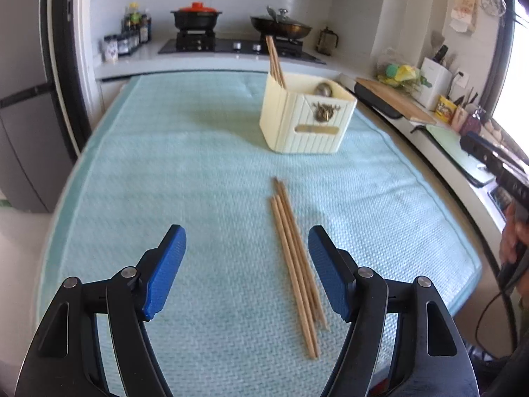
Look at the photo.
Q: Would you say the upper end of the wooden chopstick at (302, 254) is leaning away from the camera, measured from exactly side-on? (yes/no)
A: Yes.
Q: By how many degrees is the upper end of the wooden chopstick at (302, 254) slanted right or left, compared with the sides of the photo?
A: Left by 16°.
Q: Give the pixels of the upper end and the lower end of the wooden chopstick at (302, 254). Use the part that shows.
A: (277, 176) and (323, 331)
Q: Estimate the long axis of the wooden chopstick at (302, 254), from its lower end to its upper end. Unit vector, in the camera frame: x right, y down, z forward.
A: x=-0.19, y=-0.75, z=0.63
